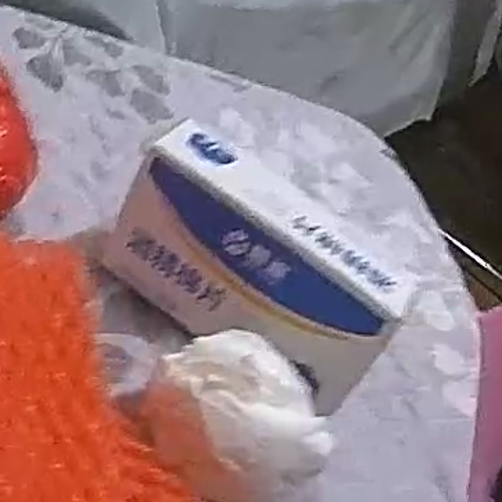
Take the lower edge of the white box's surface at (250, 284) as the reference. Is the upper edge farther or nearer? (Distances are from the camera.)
Nearer
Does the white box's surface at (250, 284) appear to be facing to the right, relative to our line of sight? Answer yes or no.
No
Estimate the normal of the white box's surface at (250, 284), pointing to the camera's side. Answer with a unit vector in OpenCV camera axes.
x=-0.35, y=0.34, z=-0.87
